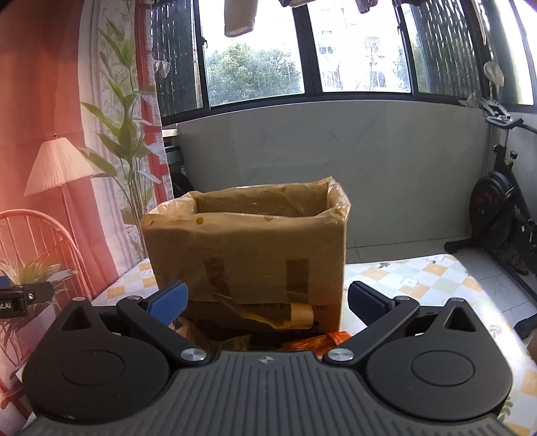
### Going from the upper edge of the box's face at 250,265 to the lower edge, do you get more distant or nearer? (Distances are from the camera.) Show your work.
Normal (right, down, forward): [-0.19, 0.34, -0.92]
Result: More distant.

